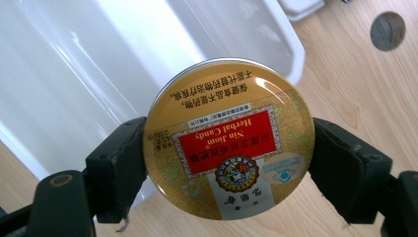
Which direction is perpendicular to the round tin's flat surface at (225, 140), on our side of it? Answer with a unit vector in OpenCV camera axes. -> x=0.05, y=0.24, z=-0.97
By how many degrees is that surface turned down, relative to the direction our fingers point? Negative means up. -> -3
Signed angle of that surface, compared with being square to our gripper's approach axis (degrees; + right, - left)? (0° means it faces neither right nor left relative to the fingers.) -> 3
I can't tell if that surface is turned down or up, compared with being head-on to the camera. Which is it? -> Down
